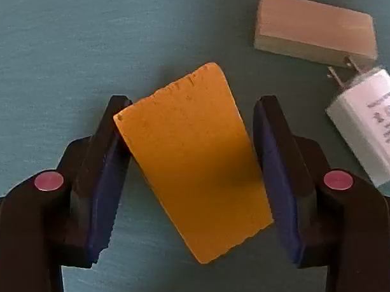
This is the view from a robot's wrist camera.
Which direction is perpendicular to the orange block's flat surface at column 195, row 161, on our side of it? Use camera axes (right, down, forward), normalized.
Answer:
x=0.31, y=0.42, z=-0.85
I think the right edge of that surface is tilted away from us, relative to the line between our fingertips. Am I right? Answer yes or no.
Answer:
yes
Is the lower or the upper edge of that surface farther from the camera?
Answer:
lower
